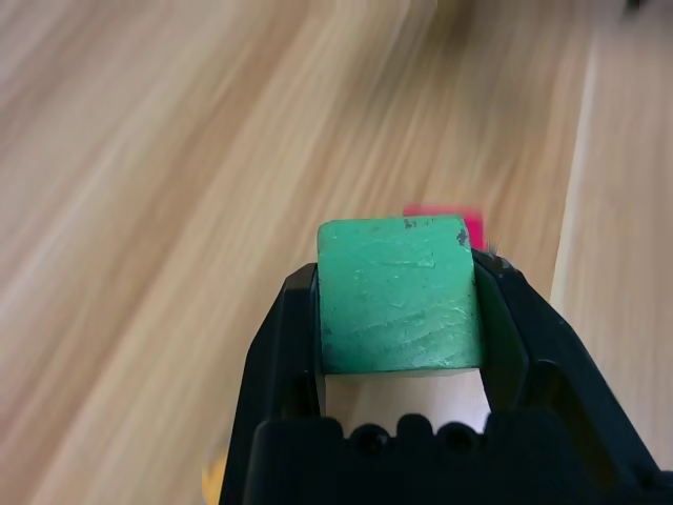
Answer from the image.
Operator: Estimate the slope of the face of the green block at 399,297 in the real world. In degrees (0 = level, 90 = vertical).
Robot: 6°
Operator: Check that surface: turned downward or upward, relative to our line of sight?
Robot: up
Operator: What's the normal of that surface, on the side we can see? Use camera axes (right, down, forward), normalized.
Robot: [-0.06, -0.33, -0.94]
